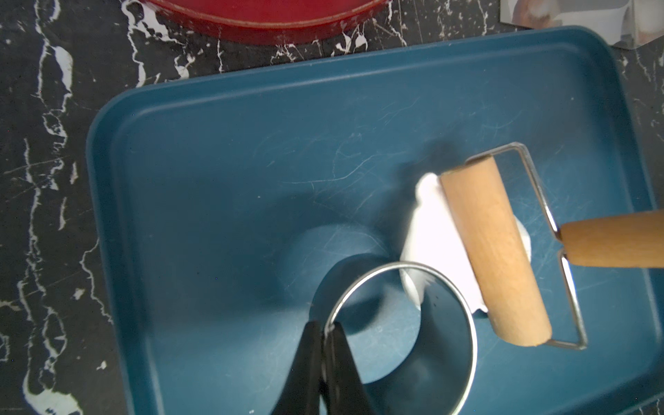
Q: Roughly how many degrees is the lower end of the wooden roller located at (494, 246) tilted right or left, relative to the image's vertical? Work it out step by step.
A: Ends: lower (527, 346); upper (467, 164)
Result: 18° right
